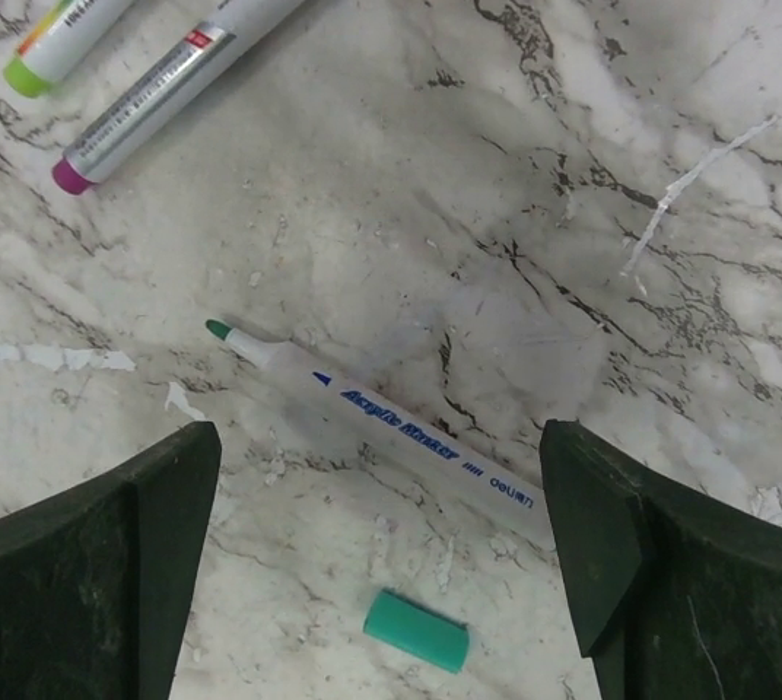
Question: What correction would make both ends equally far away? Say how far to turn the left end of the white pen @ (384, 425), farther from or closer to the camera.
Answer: turn it 2° closer to the camera

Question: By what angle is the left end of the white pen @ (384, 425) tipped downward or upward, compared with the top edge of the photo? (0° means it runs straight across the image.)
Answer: 32° up

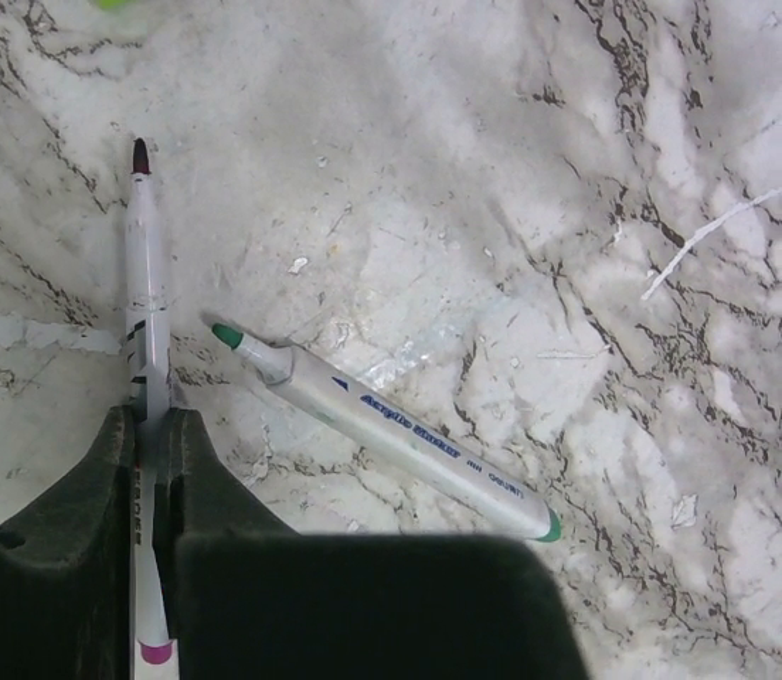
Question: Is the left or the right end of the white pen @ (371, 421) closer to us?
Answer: left

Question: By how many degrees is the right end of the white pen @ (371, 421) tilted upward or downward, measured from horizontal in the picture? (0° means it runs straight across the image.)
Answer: 31° down

